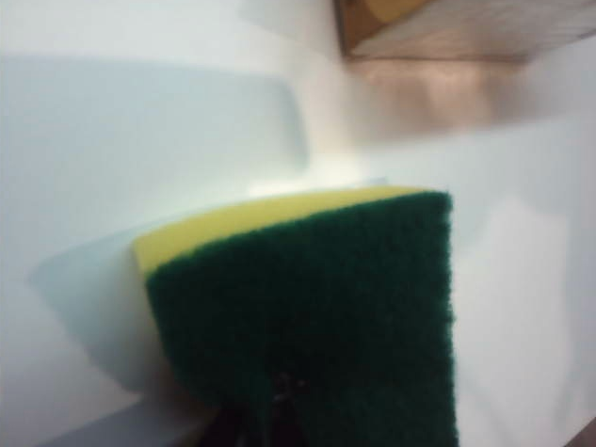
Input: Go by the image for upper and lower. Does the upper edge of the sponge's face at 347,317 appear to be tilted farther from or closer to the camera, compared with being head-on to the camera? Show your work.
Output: Normal (right, down, forward): [0.41, 0.08, -0.91]
Result: closer to the camera
